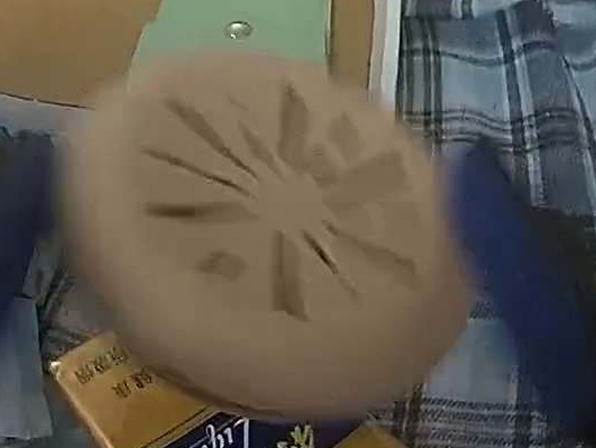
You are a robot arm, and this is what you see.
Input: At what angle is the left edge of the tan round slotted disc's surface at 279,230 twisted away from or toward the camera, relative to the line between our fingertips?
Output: 11 deg toward the camera
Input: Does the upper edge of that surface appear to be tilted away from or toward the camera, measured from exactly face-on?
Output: Away from the camera
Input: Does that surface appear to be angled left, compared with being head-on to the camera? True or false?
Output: False
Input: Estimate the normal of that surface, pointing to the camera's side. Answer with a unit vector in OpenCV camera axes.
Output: (0.25, -0.43, -0.87)
